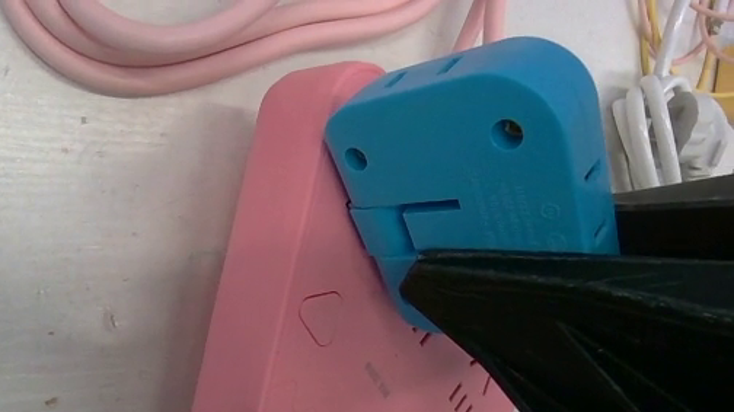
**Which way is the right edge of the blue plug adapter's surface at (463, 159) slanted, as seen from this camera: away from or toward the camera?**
Toward.

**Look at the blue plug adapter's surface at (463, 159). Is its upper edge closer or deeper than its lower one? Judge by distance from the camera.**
Closer.

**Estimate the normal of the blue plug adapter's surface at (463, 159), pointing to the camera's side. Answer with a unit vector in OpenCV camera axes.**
x=-0.52, y=0.53, z=-0.67

